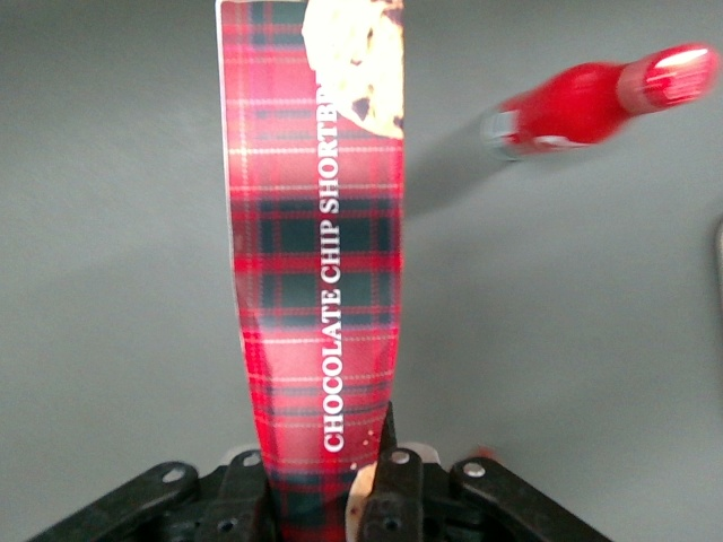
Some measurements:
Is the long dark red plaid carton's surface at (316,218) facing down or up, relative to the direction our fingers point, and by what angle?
1° down
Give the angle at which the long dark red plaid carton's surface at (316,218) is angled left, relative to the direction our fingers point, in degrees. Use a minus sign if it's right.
0
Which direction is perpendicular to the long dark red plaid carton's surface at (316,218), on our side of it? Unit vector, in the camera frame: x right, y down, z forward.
(0.00, 0.16, -0.99)
